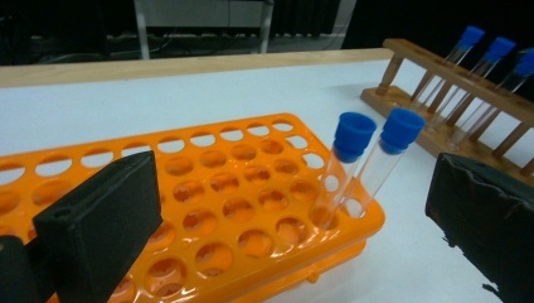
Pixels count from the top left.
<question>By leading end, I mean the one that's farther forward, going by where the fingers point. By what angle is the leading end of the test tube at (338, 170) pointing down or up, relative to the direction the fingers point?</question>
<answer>down by 62°</answer>
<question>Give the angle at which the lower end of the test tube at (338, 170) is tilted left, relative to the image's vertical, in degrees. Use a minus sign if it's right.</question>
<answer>21</answer>
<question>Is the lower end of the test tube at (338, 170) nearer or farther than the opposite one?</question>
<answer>farther</answer>
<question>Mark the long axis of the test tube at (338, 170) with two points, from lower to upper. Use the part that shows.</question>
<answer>(317, 226) and (360, 113)</answer>
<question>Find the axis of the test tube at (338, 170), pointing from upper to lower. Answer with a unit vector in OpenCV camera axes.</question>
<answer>[-0.06, 0.70, 0.71]</answer>
